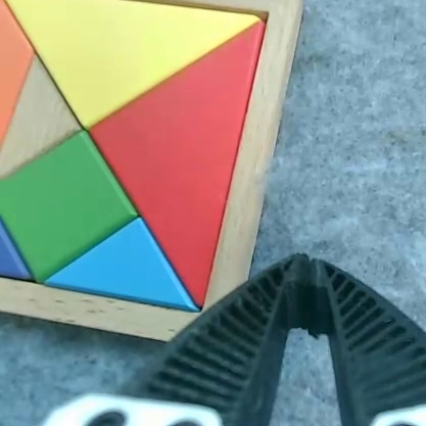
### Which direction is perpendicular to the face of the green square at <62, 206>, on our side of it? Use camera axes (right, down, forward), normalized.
(-0.28, -0.18, -0.94)

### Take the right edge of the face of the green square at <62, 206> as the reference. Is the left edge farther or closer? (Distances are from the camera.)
farther

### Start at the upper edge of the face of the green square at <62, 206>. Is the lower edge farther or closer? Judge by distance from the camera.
closer

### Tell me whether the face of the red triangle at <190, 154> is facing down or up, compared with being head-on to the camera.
up

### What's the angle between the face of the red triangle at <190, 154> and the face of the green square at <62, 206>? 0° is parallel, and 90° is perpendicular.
1°

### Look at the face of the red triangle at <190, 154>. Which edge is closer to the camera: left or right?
right

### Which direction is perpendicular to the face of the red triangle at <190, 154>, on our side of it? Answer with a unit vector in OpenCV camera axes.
(-0.26, -0.17, -0.95)

